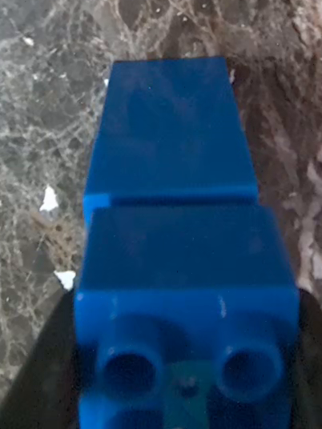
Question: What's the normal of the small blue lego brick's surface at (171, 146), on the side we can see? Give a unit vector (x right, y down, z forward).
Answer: (-0.04, -0.80, -0.60)

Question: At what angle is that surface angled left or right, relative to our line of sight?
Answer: 4° left

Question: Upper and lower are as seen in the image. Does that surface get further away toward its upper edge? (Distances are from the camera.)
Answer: yes

